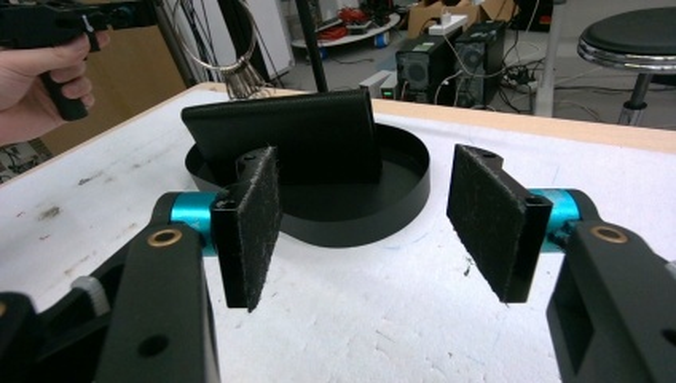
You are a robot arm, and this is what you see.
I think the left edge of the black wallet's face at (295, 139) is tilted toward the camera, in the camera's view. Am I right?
No
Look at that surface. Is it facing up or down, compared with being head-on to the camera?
Down
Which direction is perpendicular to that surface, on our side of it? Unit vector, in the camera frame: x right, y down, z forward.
(-0.21, 0.65, -0.73)
